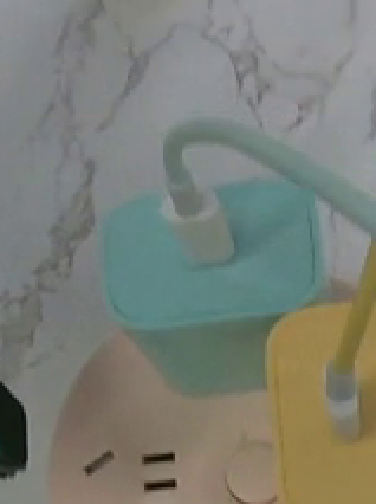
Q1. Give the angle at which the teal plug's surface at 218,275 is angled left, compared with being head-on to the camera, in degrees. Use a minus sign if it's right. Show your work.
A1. Normal (right, down, forward): (-0.22, -0.41, -0.88)
Result: 12

